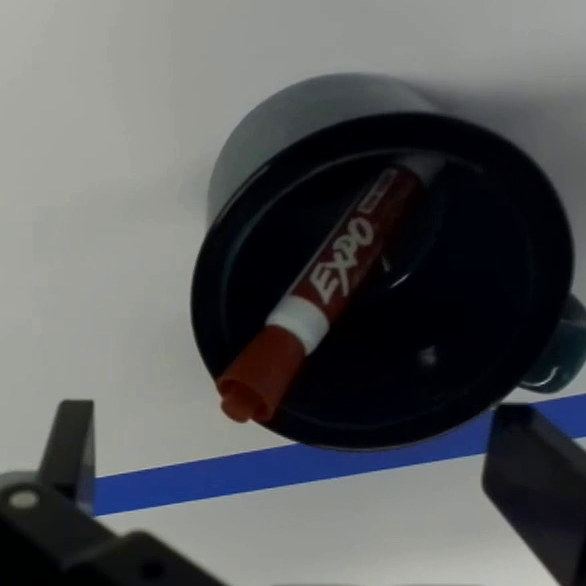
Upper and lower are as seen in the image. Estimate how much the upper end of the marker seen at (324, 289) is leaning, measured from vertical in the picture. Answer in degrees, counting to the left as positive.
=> -36
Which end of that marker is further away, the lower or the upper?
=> Upper.
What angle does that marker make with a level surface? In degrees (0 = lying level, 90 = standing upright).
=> 50°.
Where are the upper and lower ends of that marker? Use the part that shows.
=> (426, 149) and (230, 418)
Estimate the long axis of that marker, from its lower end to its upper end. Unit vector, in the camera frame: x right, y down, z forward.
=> x=0.47, y=-0.64, z=0.61
